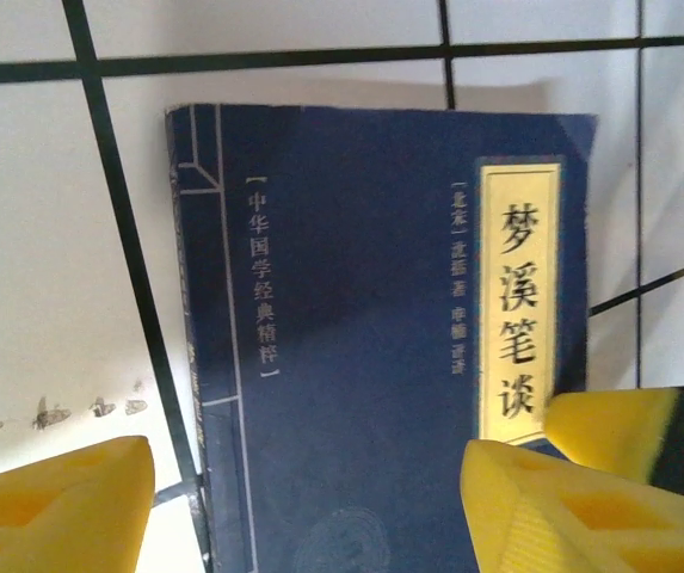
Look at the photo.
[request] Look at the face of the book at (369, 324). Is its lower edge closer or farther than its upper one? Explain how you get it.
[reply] Normal (right, down, forward): [0.50, 0.13, -0.86]
Result: farther
